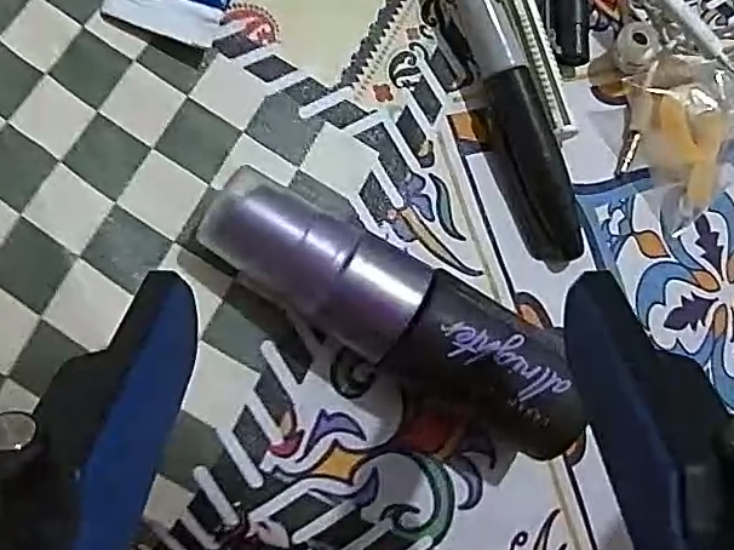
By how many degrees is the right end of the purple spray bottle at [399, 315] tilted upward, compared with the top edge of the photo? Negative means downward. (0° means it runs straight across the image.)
-30
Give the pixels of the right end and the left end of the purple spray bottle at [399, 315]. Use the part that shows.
[589, 420] and [213, 199]
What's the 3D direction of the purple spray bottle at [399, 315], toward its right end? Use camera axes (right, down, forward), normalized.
x=0.85, y=0.52, z=0.00
